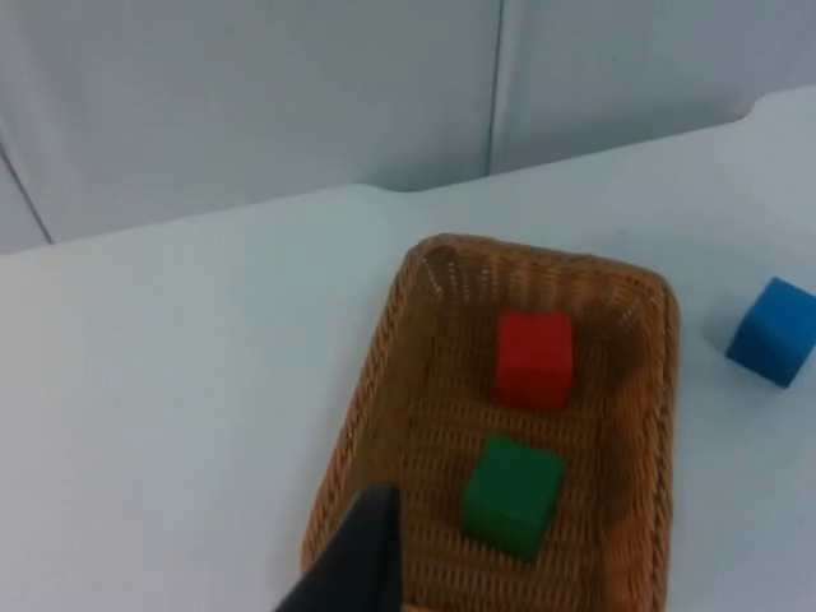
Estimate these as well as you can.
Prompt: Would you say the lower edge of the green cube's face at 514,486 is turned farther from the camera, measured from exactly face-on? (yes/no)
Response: no

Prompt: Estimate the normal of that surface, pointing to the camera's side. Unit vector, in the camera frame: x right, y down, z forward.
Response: x=-0.02, y=-0.66, z=-0.75

